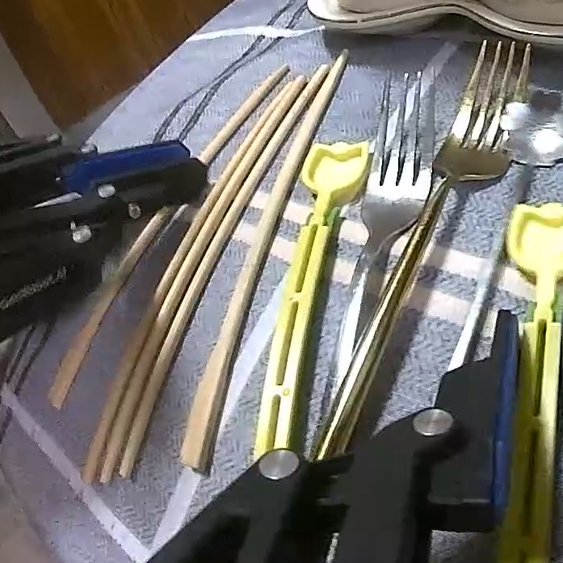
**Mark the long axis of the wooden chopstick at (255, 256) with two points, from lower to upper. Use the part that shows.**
(195, 470) and (349, 51)

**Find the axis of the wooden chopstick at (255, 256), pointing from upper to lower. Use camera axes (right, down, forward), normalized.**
[-0.30, 0.86, -0.42]

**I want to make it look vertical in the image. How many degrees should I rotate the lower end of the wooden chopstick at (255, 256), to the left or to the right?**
turn it 20° right

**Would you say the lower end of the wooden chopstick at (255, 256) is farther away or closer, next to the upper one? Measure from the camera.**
closer

